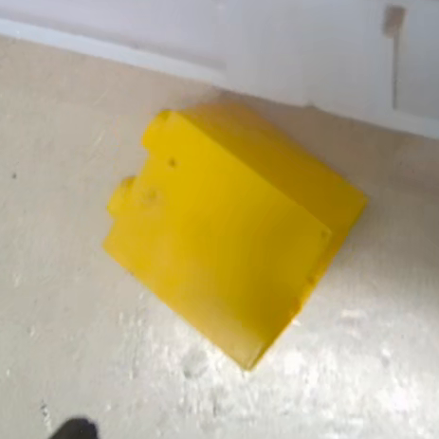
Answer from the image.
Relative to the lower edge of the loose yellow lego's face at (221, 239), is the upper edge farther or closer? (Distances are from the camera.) Closer
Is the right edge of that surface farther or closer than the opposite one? Closer
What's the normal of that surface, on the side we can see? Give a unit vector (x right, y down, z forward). [-0.42, 0.19, -0.89]
